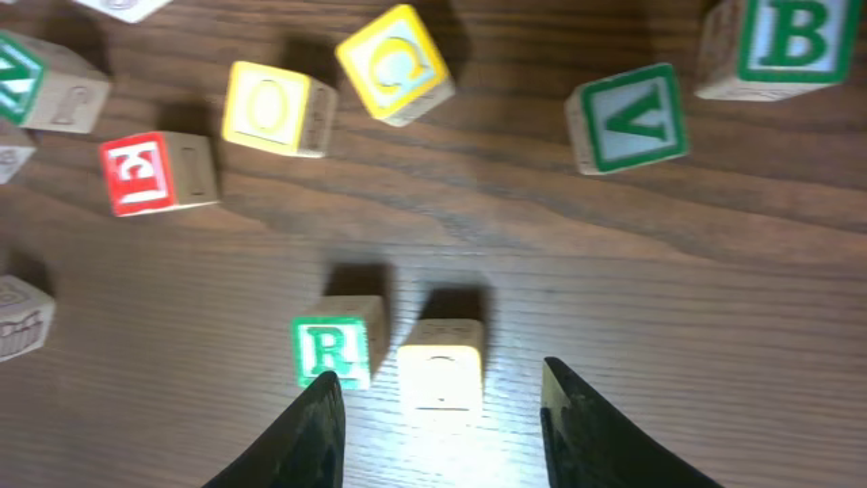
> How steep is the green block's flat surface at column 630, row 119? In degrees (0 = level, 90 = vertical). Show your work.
Normal (right, down, forward): [-0.15, 0.16, -0.98]
Up: [-0.15, 0.15, -0.98]
Result: 0 degrees
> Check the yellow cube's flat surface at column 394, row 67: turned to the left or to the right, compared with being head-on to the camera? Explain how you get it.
Normal (right, down, forward): [-0.15, 0.17, -0.97]
Result: left
